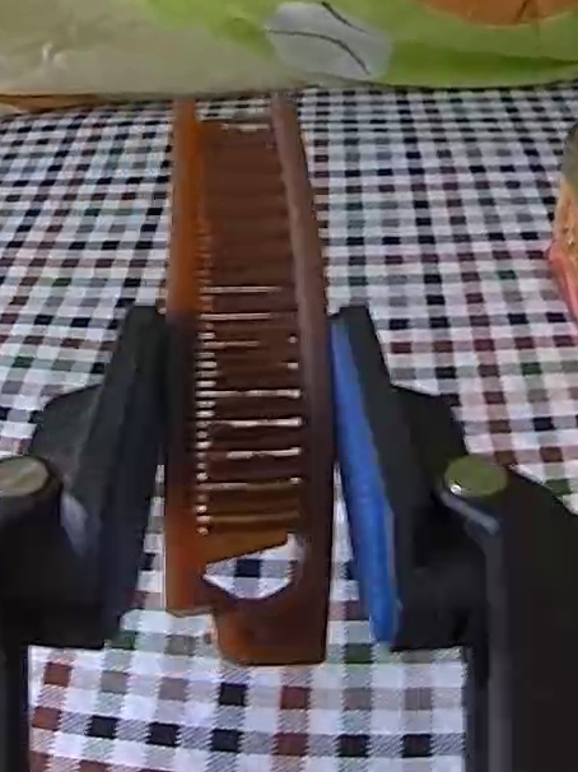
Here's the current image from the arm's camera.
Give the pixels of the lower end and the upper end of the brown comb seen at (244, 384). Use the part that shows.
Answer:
(243, 666) and (245, 98)
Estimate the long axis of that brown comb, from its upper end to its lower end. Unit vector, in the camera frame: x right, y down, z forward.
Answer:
(0.02, 0.95, -0.32)
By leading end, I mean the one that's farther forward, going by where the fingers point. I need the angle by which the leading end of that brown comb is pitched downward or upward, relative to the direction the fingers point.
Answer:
38° upward.
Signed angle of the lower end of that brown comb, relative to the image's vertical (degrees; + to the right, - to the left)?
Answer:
0
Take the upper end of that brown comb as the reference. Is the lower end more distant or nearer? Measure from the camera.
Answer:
Nearer.
